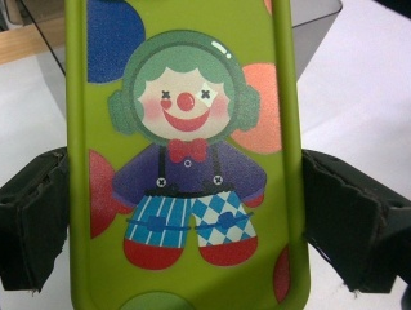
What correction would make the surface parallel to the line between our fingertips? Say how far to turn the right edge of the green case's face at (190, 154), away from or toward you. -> turn it 2° toward me
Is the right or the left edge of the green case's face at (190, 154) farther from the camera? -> right
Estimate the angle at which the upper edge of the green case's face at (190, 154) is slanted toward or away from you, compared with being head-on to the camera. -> 4° away
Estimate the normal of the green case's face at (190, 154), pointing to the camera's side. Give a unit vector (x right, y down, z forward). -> x=0.21, y=-0.07, z=-0.98
